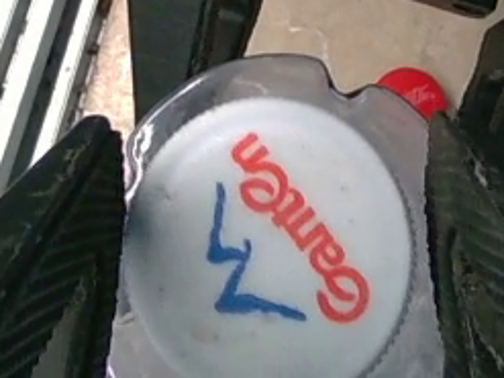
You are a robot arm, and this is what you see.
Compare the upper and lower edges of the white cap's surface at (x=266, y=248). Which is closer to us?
Upper.
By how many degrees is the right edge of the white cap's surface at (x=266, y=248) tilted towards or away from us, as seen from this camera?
6° towards.
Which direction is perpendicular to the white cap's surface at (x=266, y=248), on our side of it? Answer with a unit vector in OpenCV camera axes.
(-0.12, 0.10, -0.99)
